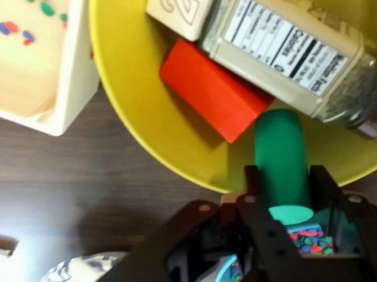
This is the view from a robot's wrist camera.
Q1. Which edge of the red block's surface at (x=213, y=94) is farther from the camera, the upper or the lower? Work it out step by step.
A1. Normal (right, down, forward): x=-0.49, y=0.37, z=-0.79
Result: lower

